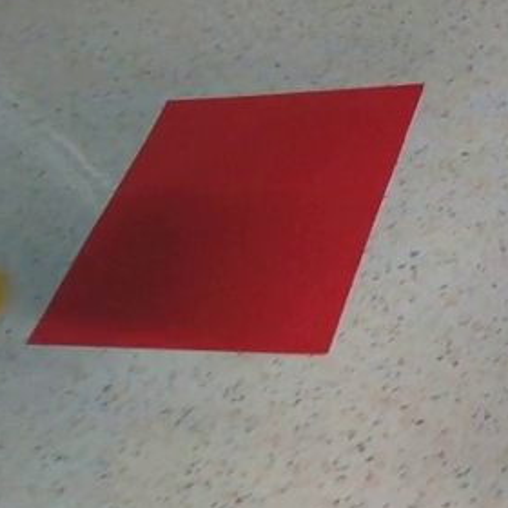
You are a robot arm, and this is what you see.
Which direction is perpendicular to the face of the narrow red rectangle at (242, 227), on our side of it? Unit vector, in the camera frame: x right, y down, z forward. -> x=-0.51, y=-0.59, z=-0.62
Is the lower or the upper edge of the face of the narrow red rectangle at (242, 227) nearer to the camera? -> Lower
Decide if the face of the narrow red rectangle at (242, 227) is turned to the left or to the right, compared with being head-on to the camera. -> Left
